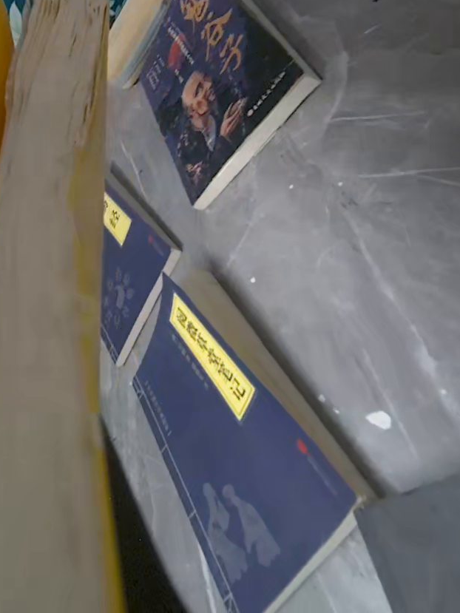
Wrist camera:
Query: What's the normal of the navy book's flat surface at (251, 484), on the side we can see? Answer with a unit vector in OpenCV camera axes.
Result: (-0.73, -0.09, -0.68)
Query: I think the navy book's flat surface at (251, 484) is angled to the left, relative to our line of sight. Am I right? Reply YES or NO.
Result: YES
